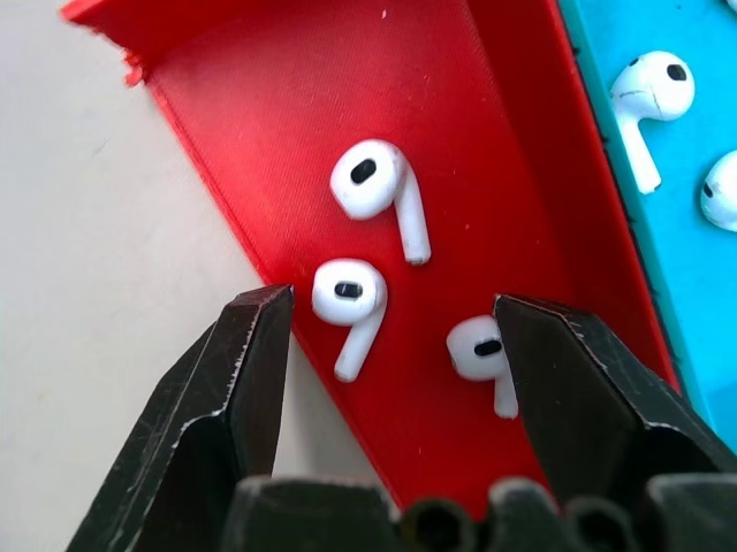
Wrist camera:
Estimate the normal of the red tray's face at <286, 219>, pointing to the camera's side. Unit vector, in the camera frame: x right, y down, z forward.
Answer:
(0.06, 0.15, -0.99)
